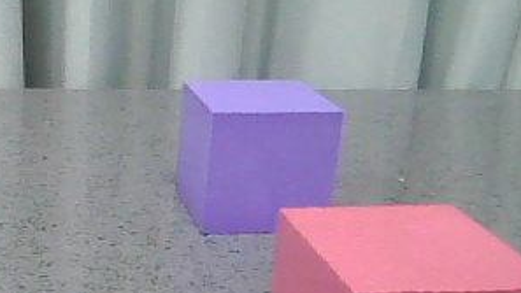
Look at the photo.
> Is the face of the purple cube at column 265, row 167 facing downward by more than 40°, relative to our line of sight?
no
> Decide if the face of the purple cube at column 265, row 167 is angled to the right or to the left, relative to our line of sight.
to the right
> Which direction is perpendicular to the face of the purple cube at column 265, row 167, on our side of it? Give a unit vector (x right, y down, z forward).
(0.27, 0.32, -0.91)
